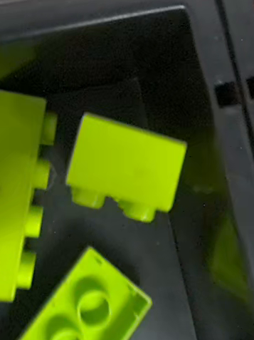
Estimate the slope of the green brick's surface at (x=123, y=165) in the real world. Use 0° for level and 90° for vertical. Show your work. Normal (right, down, forward): x=0.01, y=0.10, z=-1.00
Up: x=0.15, y=-0.06, z=-0.99
Result: 12°
